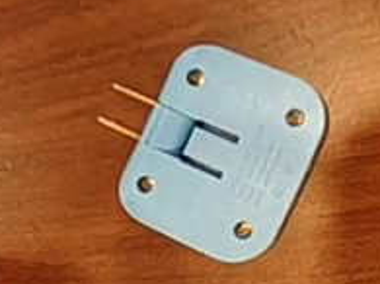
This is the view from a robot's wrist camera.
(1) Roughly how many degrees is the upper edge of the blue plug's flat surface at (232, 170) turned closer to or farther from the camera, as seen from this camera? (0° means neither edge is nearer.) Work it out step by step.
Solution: Normal (right, down, forward): x=-0.26, y=-0.04, z=-0.96
Result: 0°.
